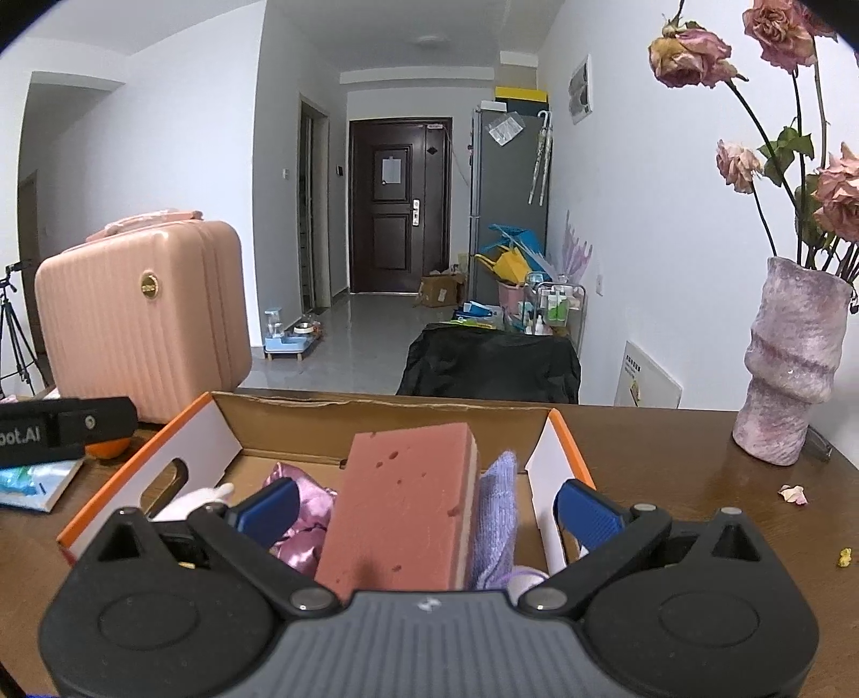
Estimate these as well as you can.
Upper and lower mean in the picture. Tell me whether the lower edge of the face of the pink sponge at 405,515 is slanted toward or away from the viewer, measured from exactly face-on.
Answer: toward
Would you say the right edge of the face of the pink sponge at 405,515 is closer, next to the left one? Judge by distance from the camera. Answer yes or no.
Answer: yes
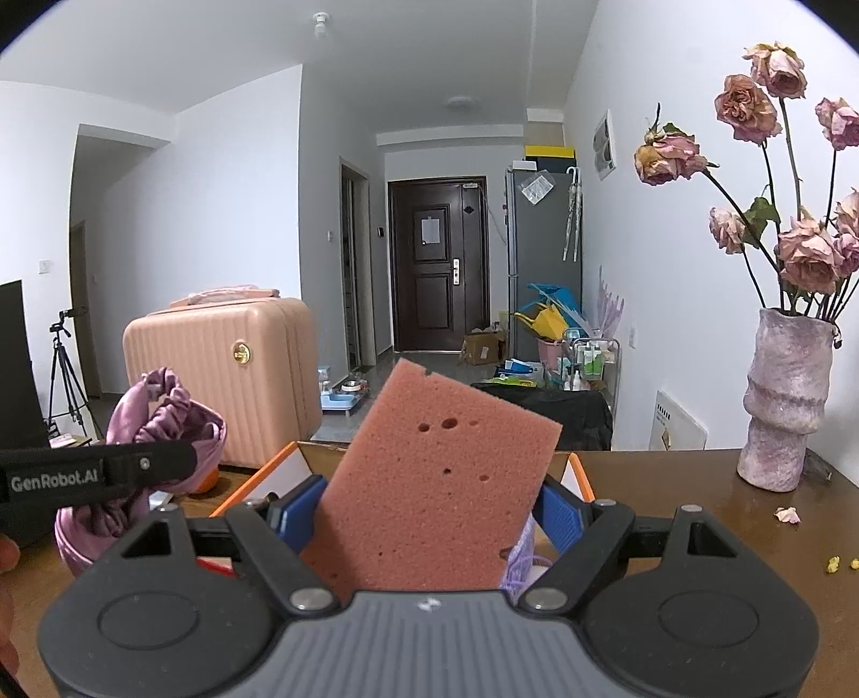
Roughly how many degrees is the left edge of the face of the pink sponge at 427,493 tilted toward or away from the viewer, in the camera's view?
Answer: 1 deg toward
